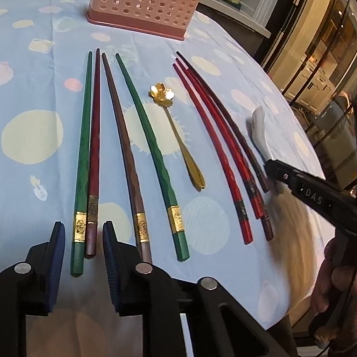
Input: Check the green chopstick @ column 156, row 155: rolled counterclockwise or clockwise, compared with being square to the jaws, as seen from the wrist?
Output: Counterclockwise
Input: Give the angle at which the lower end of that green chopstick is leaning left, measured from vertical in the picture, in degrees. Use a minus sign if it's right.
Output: -18
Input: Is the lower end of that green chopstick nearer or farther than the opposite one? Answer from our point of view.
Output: Nearer
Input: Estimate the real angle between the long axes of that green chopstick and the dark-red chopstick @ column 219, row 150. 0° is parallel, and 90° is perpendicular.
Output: 3 degrees
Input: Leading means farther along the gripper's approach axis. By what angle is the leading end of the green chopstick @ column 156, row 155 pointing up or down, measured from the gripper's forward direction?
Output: 45 degrees up
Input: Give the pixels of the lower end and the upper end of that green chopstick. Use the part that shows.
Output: column 184, row 260 and column 116, row 53
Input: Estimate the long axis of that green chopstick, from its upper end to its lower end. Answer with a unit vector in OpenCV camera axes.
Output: (0.30, 0.88, -0.36)
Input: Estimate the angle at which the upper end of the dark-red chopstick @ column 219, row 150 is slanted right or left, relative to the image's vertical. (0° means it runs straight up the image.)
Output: 23 degrees left
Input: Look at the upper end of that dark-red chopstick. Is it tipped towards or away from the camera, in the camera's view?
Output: Away
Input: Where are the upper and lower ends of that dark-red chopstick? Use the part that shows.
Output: column 173, row 63 and column 248, row 243
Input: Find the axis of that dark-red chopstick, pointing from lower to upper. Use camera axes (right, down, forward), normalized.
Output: (-0.26, -0.88, 0.40)
